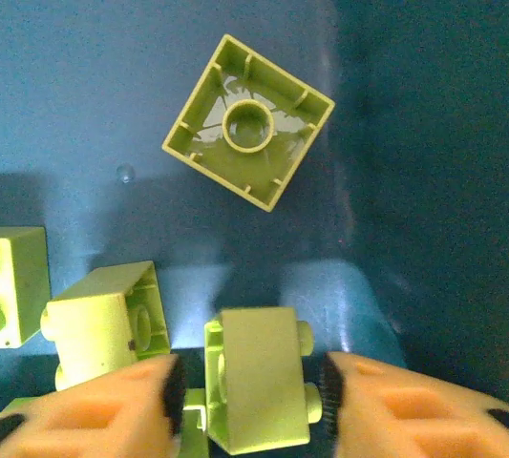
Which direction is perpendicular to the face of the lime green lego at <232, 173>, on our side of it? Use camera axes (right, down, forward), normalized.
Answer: x=0.04, y=0.14, z=-0.99
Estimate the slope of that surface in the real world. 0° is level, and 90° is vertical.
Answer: 0 degrees
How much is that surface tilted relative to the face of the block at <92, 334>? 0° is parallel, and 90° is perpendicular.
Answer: 3 degrees
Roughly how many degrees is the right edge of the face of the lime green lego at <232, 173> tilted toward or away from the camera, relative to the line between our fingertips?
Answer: 1 degree away from the camera
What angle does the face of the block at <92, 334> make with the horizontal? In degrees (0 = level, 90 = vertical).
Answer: 4 degrees
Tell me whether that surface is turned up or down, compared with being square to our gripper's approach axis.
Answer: up
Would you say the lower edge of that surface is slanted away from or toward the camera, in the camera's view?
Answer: away from the camera
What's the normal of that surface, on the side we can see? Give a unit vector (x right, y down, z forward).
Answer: x=0.09, y=0.12, z=-0.99
